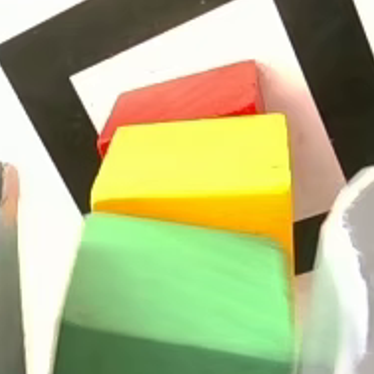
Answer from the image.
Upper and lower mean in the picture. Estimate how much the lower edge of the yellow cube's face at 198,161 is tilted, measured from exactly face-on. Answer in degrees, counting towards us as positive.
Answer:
65
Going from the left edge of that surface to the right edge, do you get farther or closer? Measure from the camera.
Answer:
Closer
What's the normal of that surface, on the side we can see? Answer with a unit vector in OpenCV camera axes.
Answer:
(-0.11, -0.89, -0.45)
